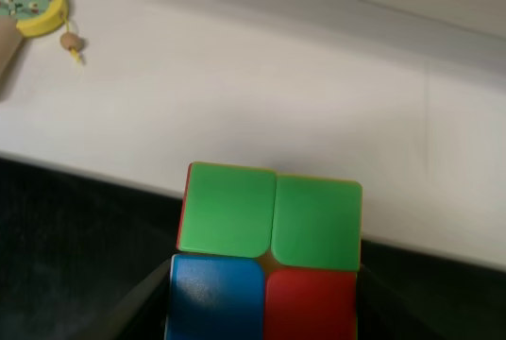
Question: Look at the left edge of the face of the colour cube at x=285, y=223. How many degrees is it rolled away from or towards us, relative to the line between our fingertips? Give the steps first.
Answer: Normal (right, down, forward): x=0.01, y=-0.22, z=-0.98
Line between the fingertips: x=1.00, y=0.02, z=-0.04
Result: 3° towards.

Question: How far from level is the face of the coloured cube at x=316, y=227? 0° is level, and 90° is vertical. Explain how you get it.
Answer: Normal (right, down, forward): x=0.01, y=-0.23, z=-0.97
Up: x=0.12, y=-0.37, z=-0.92
Result: 10°.

